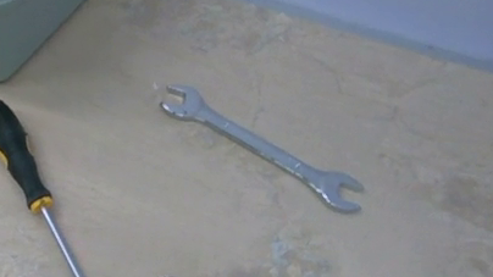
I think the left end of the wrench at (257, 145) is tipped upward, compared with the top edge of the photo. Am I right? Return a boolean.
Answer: true
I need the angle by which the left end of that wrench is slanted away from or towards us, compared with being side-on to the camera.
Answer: 3° away from us
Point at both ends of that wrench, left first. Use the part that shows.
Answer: (165, 92) and (362, 205)
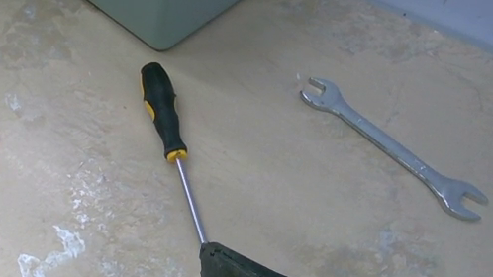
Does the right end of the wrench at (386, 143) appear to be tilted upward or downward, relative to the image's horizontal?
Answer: downward
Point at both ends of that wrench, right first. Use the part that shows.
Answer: (483, 216) and (306, 81)
